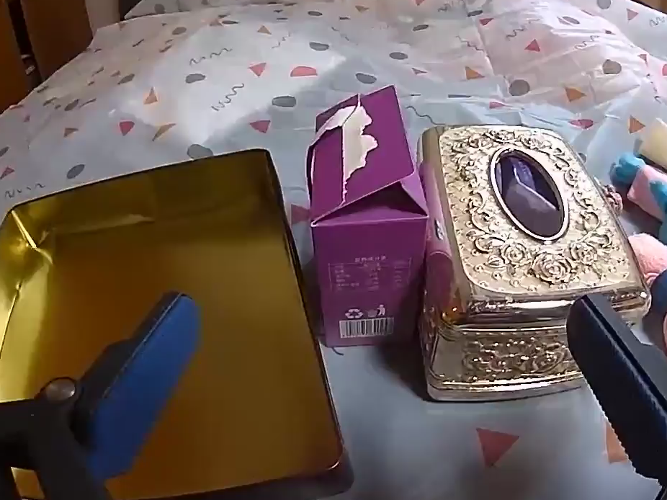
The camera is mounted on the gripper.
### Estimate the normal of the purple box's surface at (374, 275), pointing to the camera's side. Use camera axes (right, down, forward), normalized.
(0.05, 0.72, -0.70)

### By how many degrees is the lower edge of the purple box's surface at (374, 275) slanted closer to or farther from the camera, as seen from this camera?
Farther from the camera by 49 degrees.

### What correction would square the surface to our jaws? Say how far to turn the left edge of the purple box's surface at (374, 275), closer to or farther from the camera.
Turn it farther from the camera by 7 degrees.

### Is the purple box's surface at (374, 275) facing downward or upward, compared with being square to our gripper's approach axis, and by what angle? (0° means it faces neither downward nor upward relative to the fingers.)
Downward by 20 degrees.

